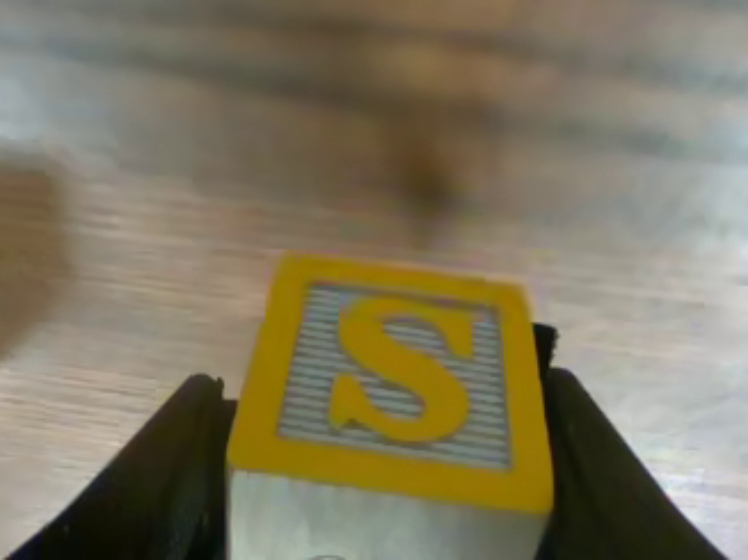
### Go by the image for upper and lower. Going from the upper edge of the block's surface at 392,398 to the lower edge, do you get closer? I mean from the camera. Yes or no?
Yes

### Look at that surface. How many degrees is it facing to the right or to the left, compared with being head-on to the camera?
Right by 8°

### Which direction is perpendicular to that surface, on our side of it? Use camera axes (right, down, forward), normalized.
[0.09, -0.69, -0.71]

